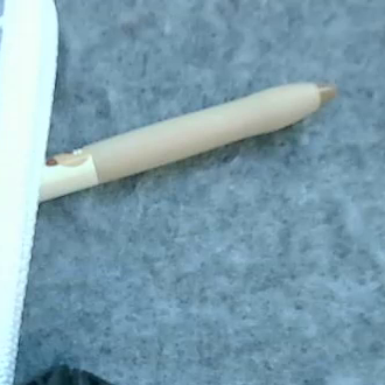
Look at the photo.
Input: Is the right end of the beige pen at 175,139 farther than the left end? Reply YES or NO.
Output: YES
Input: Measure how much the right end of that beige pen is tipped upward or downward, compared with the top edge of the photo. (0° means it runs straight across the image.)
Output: 18° upward
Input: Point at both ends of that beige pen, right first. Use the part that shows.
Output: 335,89 and 33,184
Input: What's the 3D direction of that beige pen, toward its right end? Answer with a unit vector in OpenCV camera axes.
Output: (0.93, -0.28, 0.22)
